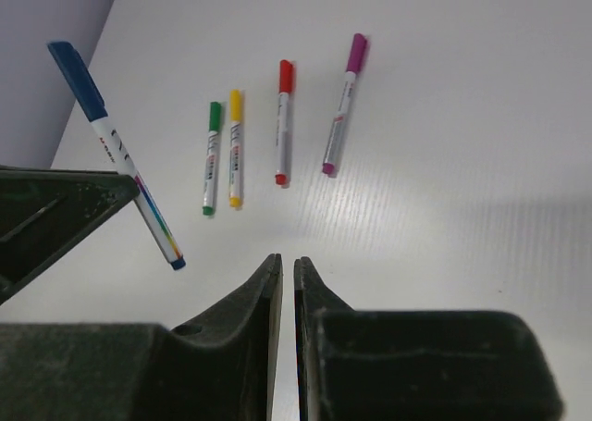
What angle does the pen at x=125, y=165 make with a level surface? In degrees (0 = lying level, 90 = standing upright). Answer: 42°
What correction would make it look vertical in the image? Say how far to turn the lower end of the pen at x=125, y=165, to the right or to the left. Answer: Turn it 29° left
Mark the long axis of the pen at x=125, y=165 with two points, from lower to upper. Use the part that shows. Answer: x=181, y=268 and x=57, y=41
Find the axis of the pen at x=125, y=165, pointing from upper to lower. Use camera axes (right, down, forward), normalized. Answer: [0.37, 0.89, 0.27]
